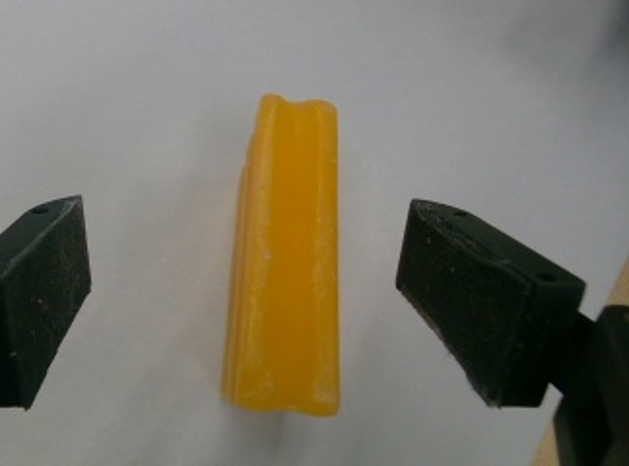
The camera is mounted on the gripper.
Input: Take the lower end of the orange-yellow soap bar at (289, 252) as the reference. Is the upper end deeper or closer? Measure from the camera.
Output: Deeper.
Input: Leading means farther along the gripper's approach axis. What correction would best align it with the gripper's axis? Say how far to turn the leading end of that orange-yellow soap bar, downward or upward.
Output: Turn it down by 53°.
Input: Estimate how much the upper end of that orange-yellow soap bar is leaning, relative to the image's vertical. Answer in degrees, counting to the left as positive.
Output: -2
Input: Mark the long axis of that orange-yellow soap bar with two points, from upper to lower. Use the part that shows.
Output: (295, 96) and (282, 412)
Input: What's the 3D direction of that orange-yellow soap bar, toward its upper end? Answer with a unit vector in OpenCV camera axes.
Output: (0.02, -0.94, 0.35)
